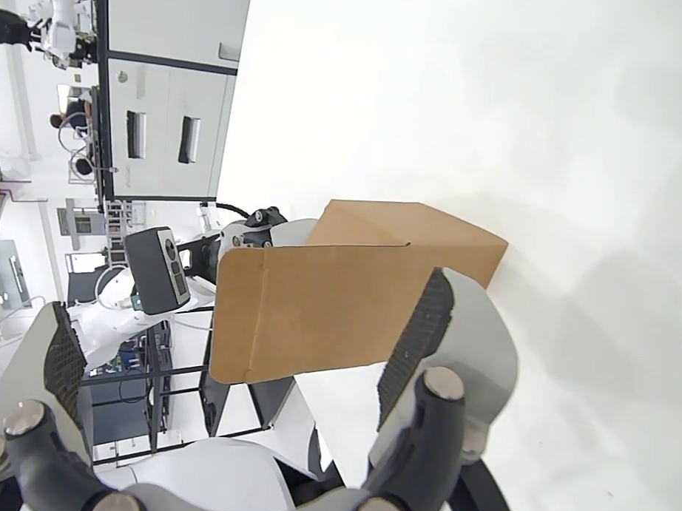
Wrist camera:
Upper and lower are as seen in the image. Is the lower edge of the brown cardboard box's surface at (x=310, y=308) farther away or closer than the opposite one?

farther away

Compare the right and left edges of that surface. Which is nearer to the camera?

left

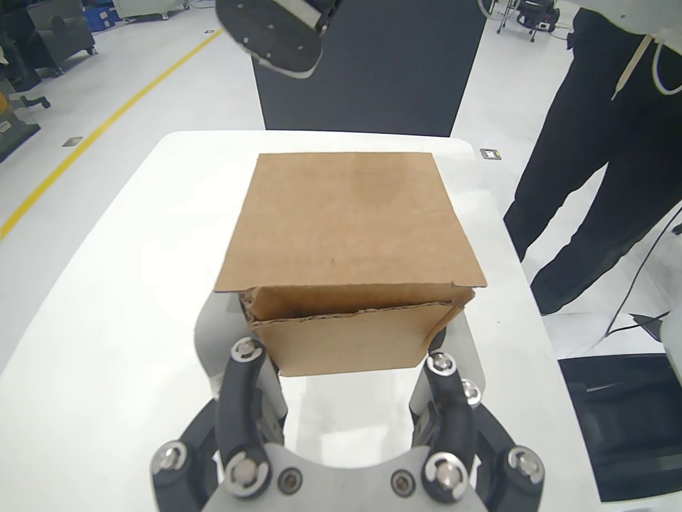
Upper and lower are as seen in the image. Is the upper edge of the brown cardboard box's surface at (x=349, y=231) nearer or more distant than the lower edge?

more distant

